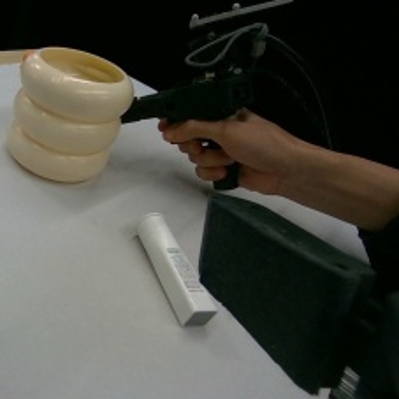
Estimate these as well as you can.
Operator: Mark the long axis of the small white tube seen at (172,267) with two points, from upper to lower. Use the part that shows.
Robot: (144,216) and (204,324)
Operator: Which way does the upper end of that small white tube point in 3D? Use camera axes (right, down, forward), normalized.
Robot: (-0.45, -0.66, 0.60)
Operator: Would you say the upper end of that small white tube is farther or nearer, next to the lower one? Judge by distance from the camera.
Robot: Farther.
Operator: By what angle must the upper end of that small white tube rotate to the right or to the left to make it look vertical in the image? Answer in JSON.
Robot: {"turn": "right", "degrees": 29}
